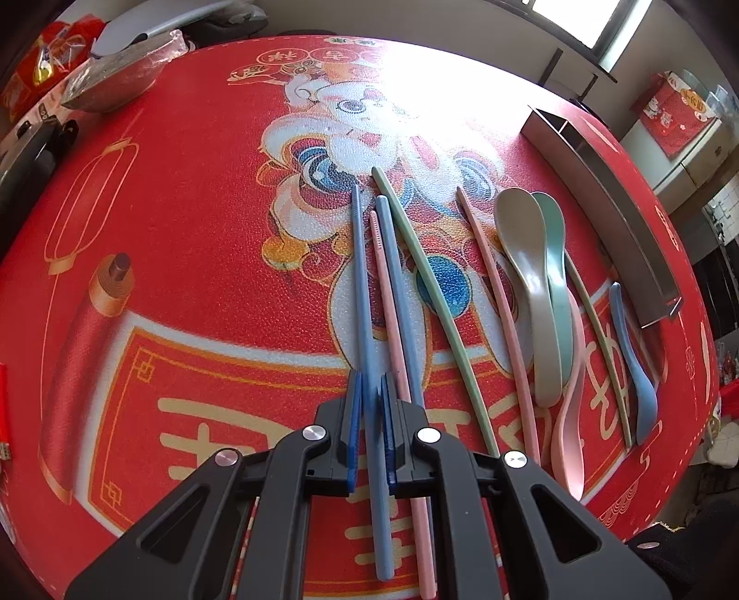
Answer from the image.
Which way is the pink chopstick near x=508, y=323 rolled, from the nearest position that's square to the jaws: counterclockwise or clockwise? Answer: counterclockwise
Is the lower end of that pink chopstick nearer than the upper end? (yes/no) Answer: yes
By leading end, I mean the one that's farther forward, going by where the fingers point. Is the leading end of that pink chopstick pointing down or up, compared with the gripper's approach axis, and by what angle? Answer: 54° up
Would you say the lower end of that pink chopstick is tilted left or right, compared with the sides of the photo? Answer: right
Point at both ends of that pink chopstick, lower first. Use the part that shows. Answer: x=533, y=465 and x=459, y=186
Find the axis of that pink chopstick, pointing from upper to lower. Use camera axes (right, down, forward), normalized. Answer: (0.14, 0.92, -0.36)
